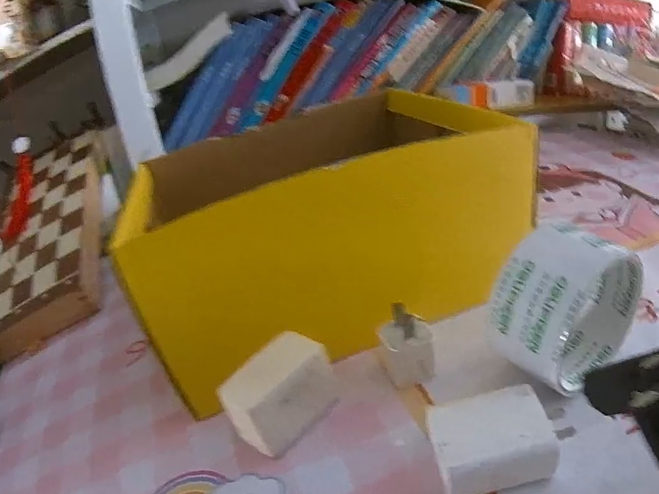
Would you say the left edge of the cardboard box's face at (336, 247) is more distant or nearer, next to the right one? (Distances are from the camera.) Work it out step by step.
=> Normal (right, down, forward): (0.31, 0.37, -0.87)
Result: nearer
